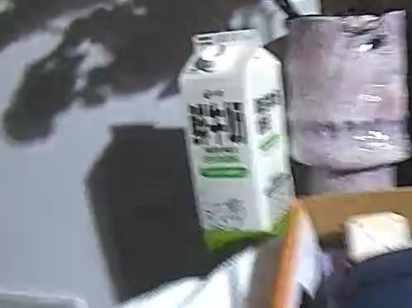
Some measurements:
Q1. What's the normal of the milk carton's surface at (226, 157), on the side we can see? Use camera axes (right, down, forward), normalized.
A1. [-0.47, 0.29, -0.84]

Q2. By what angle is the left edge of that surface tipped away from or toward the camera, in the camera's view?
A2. Away by 28°

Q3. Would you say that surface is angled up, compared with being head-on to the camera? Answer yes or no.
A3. No

